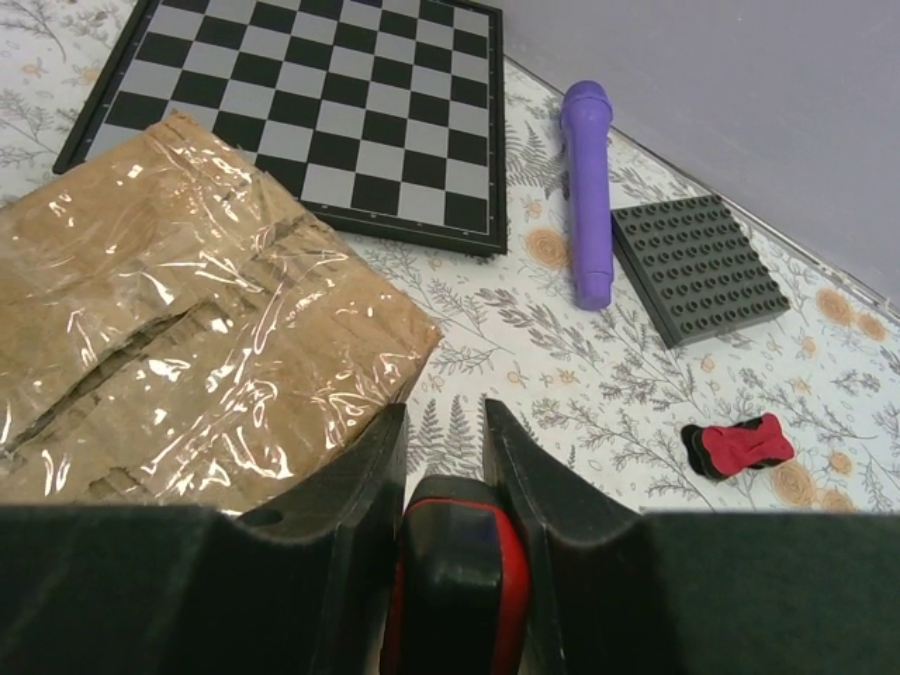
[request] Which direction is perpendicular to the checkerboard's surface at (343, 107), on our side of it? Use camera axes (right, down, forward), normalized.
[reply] (0.24, -0.46, -0.86)
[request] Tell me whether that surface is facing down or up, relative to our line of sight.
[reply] Up
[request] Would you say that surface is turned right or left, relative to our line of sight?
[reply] Right
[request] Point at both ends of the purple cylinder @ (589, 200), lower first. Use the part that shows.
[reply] (595, 310) and (583, 80)
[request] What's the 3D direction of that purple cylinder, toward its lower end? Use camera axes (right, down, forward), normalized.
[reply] (-0.07, 0.90, -0.42)
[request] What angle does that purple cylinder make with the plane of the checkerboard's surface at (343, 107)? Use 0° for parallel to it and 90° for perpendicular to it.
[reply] 4 degrees
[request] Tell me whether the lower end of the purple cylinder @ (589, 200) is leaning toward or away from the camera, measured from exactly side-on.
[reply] Toward
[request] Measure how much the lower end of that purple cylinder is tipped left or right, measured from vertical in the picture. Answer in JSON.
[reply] {"direction": "right", "degrees": 3}
